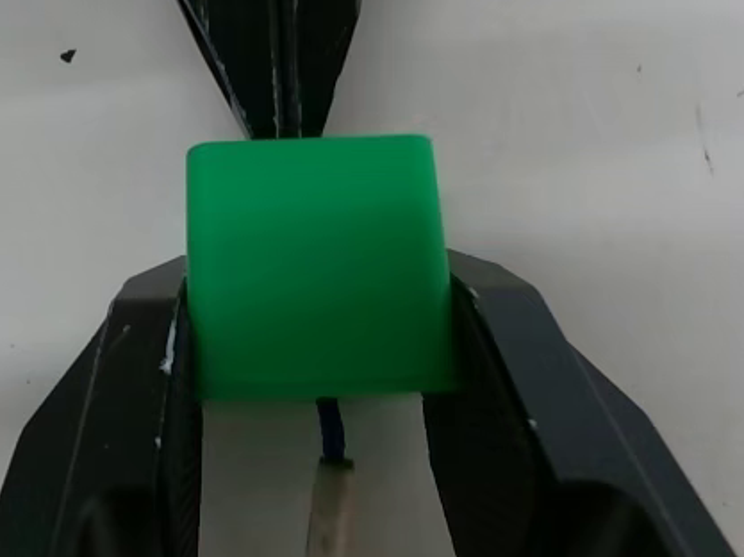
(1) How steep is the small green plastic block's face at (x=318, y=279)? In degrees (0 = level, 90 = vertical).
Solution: 5°
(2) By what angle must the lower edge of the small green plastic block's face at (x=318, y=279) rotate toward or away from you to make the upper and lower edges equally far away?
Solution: turn it 7° away from me
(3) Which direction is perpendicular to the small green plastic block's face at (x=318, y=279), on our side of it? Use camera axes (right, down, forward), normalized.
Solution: (0.16, -0.12, -0.98)
